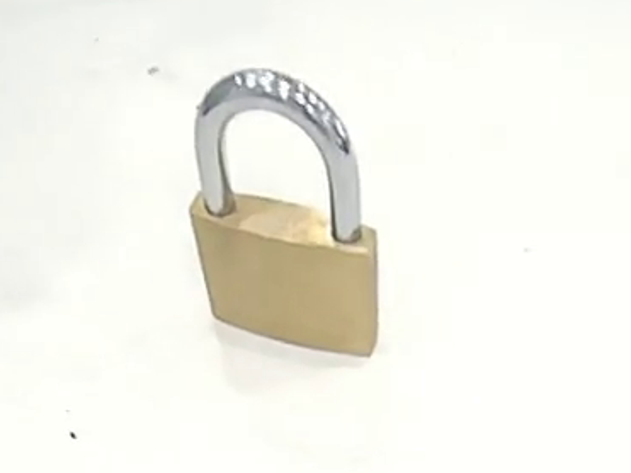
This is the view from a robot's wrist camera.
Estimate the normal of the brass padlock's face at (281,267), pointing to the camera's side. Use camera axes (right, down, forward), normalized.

[-0.35, 0.49, -0.80]

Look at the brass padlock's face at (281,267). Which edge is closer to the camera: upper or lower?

The upper edge

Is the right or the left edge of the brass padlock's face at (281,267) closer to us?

The right edge

